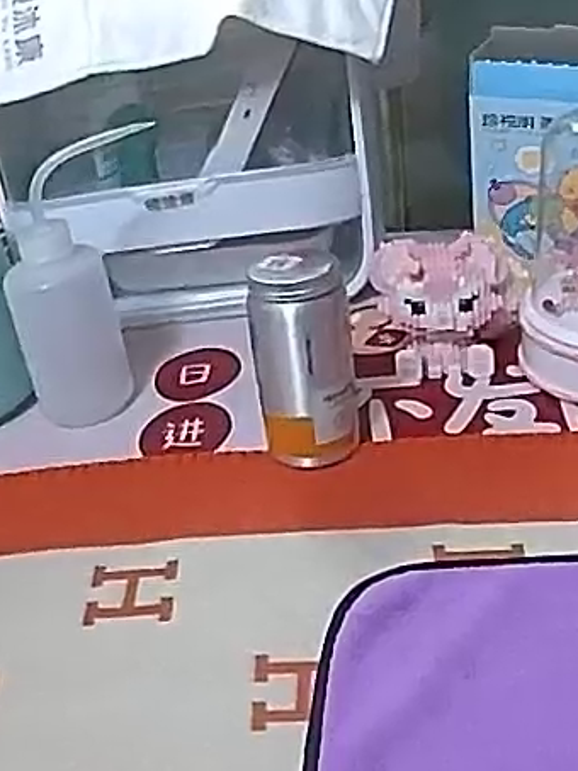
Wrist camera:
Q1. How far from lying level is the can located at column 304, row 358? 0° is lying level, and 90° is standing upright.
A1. 83 degrees.

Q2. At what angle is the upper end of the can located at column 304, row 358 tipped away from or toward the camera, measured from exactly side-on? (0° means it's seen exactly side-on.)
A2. 24 degrees toward the camera.

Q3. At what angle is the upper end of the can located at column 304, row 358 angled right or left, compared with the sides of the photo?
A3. 7 degrees left.

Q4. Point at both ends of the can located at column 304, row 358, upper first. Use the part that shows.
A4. column 290, row 250 and column 318, row 466

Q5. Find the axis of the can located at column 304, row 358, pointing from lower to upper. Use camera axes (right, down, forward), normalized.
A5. x=-0.13, y=-0.90, z=-0.42

